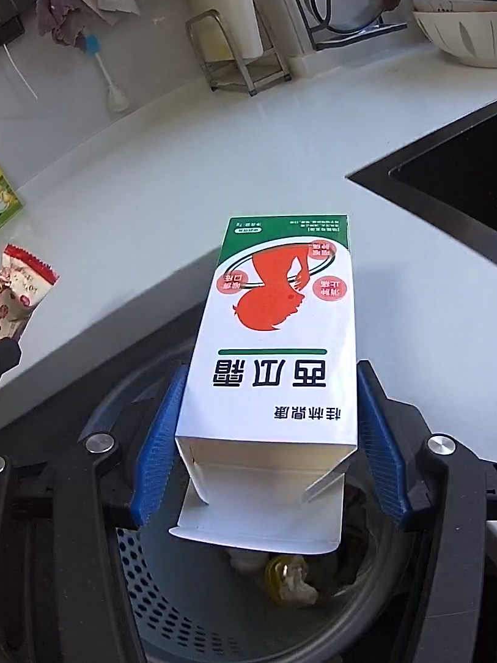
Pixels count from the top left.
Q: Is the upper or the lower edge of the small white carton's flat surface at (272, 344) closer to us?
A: lower
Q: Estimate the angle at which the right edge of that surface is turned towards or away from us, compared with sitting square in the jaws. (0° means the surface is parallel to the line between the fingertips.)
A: 8° towards
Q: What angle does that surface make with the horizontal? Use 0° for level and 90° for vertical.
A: 13°
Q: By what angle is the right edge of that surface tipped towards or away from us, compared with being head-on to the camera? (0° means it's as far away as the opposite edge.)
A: 8° towards
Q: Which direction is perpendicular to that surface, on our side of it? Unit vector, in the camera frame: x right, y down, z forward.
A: (-0.17, -0.55, -0.82)
